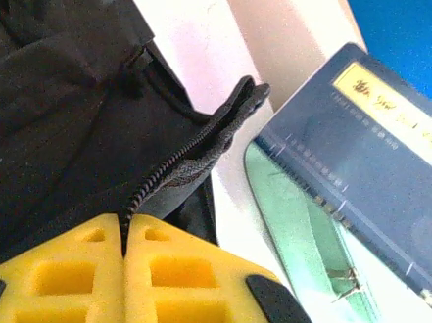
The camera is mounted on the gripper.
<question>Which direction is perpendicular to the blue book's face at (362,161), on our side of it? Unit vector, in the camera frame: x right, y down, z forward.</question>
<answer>x=0.32, y=-0.33, z=-0.89</answer>
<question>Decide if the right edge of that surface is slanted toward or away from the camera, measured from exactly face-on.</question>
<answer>Away</answer>
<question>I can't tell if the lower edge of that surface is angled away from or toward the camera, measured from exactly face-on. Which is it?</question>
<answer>Toward</answer>
